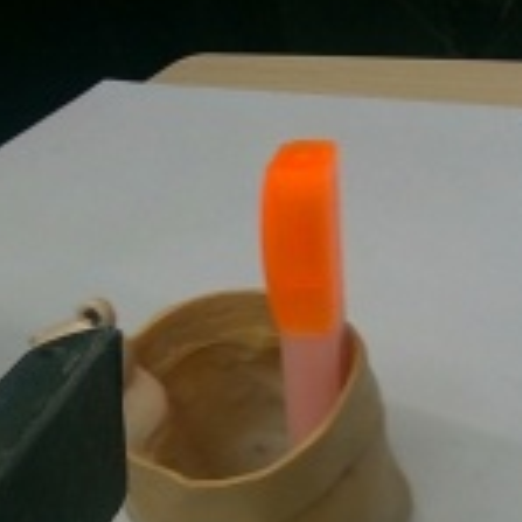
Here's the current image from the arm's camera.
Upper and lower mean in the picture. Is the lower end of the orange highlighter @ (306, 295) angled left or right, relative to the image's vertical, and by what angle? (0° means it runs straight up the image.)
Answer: 3° right.
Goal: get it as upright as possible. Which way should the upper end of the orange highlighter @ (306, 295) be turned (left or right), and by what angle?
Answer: Turn it 15° left.
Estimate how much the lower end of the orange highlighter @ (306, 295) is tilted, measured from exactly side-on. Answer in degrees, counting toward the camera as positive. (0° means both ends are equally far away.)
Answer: -24
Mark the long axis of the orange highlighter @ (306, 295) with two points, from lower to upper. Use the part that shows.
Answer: (315, 446) and (297, 142)
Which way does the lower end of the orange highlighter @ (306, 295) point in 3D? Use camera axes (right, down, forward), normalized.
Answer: x=0.08, y=0.94, z=0.34
